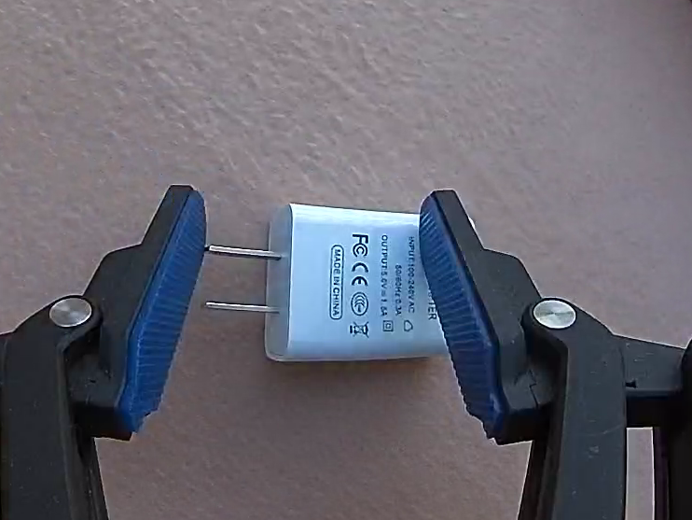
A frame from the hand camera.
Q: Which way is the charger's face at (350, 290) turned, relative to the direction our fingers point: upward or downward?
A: Up
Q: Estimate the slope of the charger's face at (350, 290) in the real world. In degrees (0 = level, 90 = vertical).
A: 5 deg
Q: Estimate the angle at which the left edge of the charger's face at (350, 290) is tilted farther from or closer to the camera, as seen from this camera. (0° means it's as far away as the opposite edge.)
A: 23 deg closer
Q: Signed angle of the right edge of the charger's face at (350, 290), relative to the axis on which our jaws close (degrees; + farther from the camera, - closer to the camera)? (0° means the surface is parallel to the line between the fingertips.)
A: 18
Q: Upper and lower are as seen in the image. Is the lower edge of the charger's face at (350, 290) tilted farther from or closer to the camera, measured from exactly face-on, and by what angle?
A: 6 deg farther
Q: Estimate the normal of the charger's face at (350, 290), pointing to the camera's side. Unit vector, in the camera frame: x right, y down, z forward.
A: [0.38, 0.04, -0.93]
